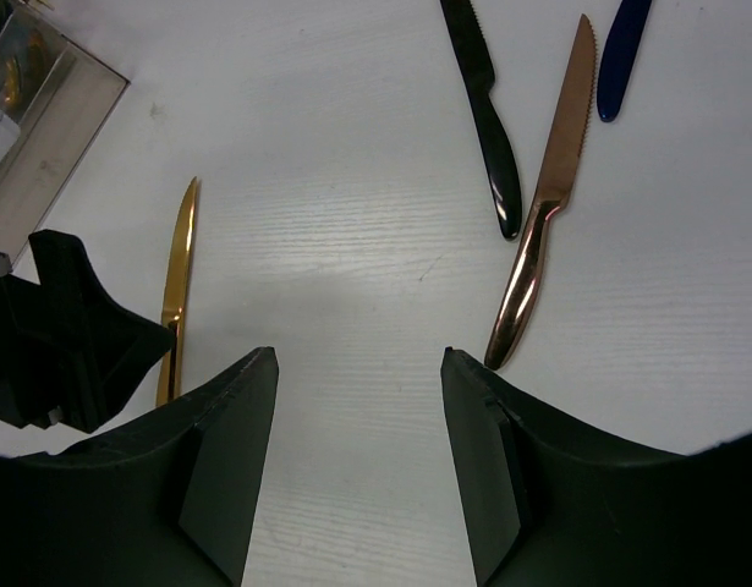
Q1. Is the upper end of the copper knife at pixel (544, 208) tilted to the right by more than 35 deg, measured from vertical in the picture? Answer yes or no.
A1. no

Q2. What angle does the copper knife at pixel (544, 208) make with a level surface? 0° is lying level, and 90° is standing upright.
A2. 0 deg

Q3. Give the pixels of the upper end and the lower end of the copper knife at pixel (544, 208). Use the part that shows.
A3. (599, 16) and (497, 370)

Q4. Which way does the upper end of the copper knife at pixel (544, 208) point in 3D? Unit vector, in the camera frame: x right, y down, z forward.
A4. x=0.29, y=-0.96, z=0.04

